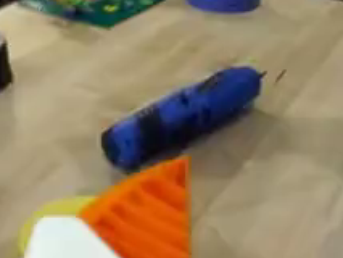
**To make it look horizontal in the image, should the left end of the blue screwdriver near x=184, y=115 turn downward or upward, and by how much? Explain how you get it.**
Ends: left x=106, y=156; right x=263, y=74
Result: Turn it upward by 28 deg

